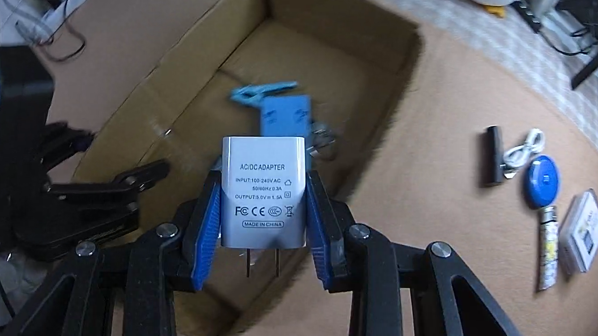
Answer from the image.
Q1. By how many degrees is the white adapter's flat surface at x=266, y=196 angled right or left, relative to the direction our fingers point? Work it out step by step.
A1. Normal (right, down, forward): [0.13, -0.03, -0.99]
Fingers: [-0.12, -0.46, 0.88]
Result: 0 deg.

